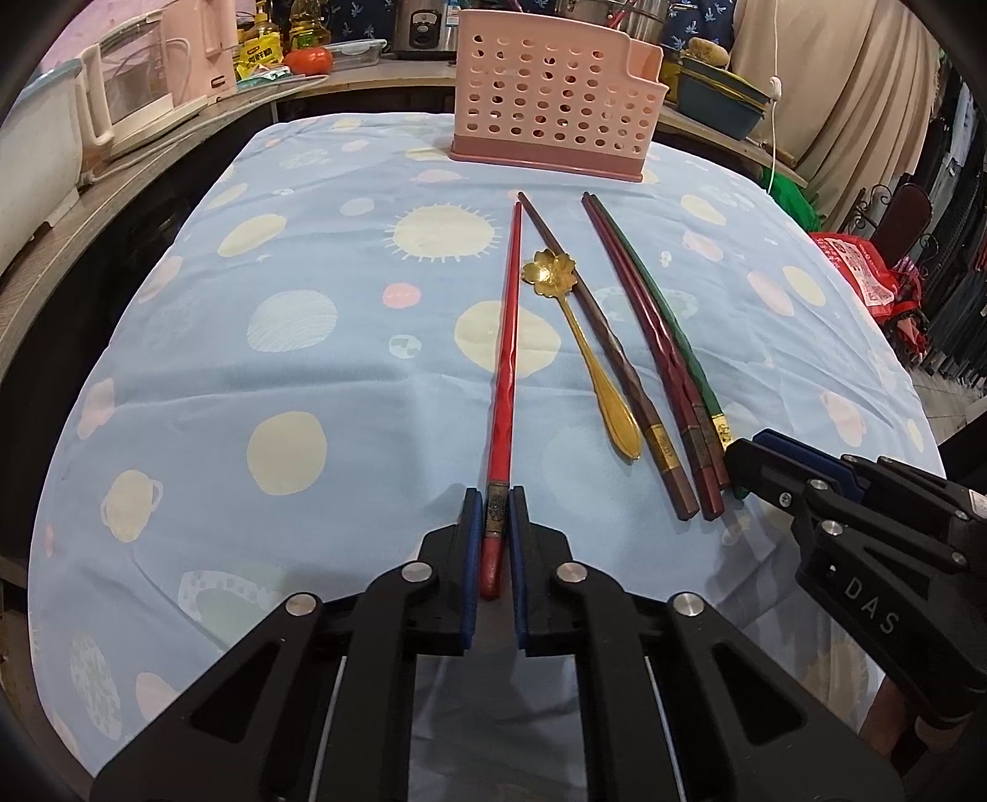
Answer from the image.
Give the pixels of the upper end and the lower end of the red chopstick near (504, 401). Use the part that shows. (517, 202) and (488, 600)
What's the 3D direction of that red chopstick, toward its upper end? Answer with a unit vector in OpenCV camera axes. x=0.08, y=-0.82, z=0.56
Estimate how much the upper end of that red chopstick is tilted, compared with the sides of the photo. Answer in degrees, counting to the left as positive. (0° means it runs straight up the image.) -4
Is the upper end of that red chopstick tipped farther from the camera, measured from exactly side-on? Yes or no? yes
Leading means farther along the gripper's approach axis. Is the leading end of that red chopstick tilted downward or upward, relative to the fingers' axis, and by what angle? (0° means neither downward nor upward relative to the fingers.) up by 40°
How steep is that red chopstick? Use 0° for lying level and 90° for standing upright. 1°
